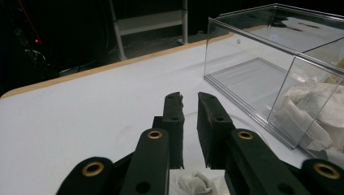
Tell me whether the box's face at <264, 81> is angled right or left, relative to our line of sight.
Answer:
left
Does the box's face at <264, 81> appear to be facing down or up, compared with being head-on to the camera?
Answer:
down
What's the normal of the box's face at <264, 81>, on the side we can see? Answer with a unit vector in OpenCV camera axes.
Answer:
(-0.88, 0.35, -0.30)
